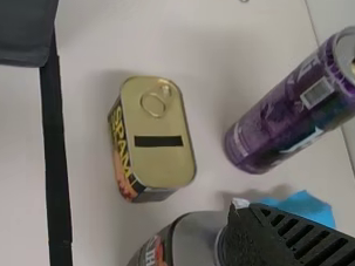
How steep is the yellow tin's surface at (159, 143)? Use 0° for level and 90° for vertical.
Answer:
2 degrees
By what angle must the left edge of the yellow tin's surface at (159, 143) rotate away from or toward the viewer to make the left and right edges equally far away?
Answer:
turn it away from the viewer by 23 degrees
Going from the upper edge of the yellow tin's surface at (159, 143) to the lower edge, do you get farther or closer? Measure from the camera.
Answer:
closer
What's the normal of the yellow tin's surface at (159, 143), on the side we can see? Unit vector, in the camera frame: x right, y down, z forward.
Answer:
[0.38, -0.46, -0.80]
